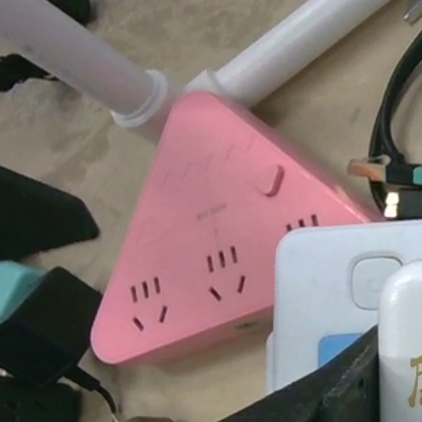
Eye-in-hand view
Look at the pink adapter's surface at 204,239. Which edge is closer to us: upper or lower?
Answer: lower
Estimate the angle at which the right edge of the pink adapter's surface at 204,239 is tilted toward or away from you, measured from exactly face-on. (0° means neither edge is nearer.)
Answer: 40 deg toward
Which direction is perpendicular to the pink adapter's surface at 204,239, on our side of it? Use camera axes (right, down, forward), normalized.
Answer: (-0.62, -0.21, -0.75)
